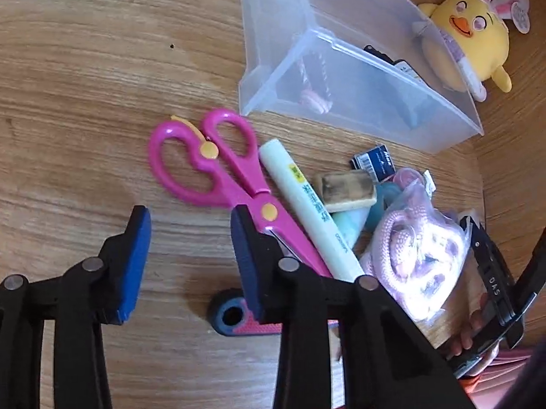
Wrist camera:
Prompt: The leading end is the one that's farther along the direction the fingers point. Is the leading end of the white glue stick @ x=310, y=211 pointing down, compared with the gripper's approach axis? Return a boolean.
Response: False

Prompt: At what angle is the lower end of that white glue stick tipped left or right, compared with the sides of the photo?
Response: Right by 32°.

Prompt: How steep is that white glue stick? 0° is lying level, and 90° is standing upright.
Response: 7°.

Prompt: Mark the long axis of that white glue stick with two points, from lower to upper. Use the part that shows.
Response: x=351, y=282 and x=265, y=143

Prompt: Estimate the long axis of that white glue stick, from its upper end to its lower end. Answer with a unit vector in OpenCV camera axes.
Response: [0.54, 0.84, 0.00]

